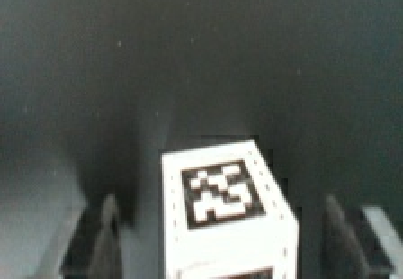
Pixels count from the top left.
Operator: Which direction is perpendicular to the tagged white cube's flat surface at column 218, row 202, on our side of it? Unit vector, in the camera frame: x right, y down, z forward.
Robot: [-0.03, -0.92, -0.38]
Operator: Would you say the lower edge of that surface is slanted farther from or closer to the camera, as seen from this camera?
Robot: closer to the camera
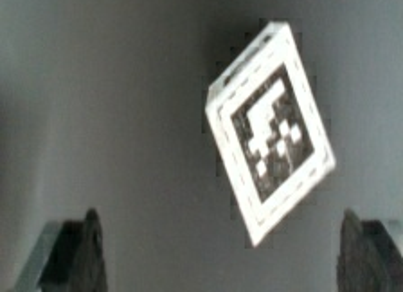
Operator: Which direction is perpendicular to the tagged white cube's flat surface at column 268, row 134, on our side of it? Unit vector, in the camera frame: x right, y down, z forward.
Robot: [-0.10, 0.24, -0.97]
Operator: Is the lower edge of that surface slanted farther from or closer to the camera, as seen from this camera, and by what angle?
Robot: 12° farther from the camera
